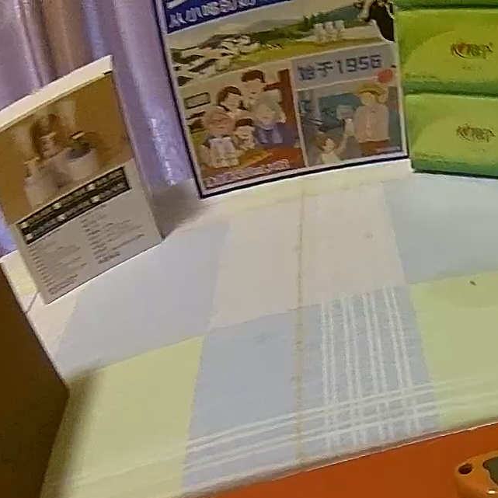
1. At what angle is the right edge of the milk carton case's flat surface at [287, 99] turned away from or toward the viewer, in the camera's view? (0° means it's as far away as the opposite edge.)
7° toward
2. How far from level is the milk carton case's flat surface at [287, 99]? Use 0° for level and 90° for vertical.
90°
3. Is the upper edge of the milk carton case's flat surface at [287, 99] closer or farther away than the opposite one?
closer
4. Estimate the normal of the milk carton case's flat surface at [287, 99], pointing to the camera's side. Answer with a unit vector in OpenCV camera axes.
x=-0.14, y=0.52, z=-0.85
